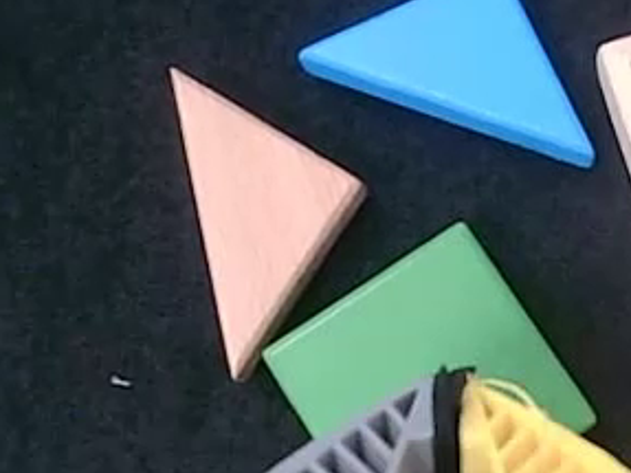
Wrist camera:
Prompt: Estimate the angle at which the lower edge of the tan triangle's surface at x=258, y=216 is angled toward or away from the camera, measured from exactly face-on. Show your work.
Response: Normal (right, down, forward): [-0.22, -0.15, -0.96]
Result: 10° toward.

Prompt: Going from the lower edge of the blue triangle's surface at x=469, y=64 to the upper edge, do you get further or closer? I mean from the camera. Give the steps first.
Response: Normal (right, down, forward): [-0.24, -0.15, -0.96]
Result: Further.

